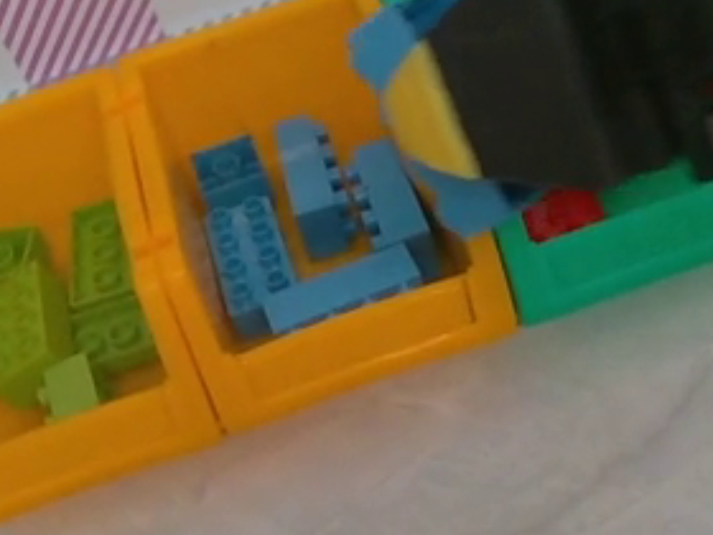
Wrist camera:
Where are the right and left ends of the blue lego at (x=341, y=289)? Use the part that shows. (x=417, y=261) and (x=265, y=317)
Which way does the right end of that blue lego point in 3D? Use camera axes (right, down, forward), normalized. (0.94, -0.34, 0.06)
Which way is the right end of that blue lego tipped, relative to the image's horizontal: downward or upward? Up.
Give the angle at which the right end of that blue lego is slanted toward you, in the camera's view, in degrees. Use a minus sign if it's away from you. -2
